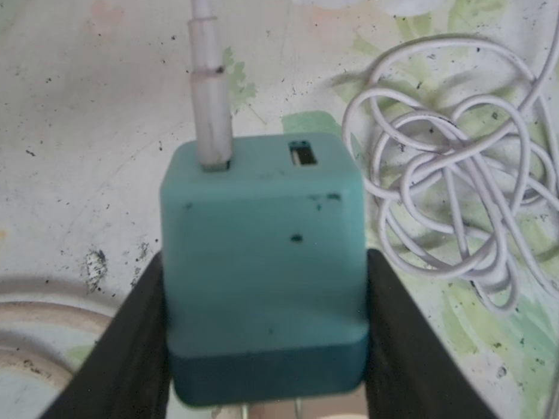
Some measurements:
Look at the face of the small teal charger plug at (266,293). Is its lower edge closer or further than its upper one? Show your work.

Normal (right, down, forward): x=0.05, y=0.46, z=-0.89
Result: further

